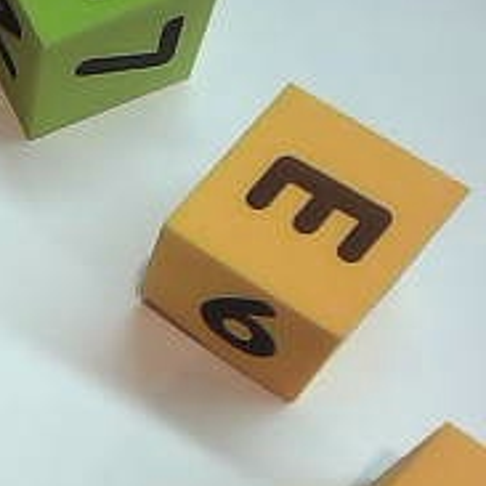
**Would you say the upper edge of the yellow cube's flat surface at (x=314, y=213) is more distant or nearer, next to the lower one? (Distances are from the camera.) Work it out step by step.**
Normal (right, down, forward): (0.19, -0.42, -0.89)
Result: More distant.

